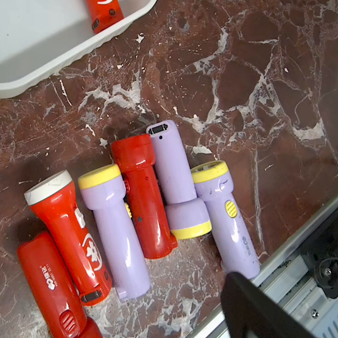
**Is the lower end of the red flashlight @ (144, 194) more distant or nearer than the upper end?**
more distant

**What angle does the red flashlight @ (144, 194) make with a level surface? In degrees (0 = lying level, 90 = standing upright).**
5 degrees

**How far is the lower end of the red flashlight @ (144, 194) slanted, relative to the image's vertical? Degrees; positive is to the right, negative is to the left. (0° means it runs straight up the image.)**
14

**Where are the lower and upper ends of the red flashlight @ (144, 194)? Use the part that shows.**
(160, 257) and (130, 136)

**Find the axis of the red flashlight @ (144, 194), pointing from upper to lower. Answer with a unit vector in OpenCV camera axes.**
(0.23, 0.96, 0.15)

